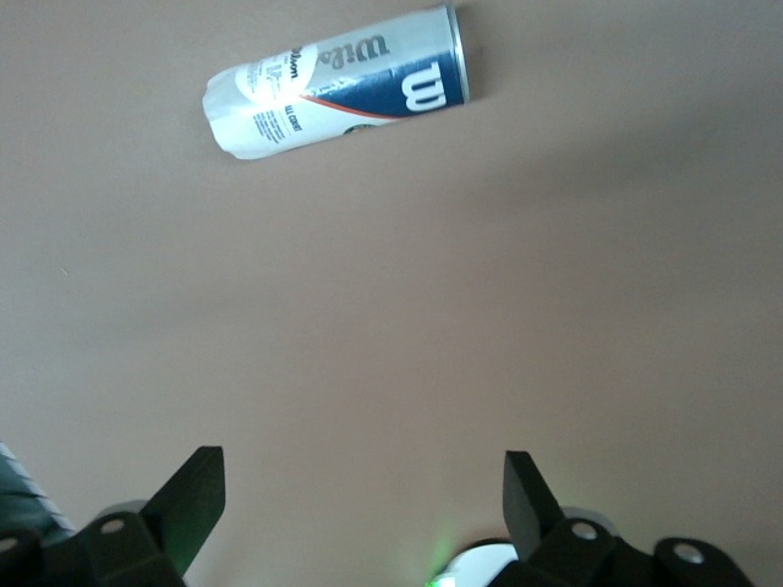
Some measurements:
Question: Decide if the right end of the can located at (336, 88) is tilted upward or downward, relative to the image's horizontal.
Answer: up

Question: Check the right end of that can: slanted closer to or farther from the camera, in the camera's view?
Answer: closer

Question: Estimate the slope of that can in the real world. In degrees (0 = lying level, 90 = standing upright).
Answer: 2°

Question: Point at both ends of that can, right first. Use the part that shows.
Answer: (463, 51) and (210, 125)

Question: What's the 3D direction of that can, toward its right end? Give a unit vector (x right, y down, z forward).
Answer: x=0.96, y=-0.17, z=-0.23

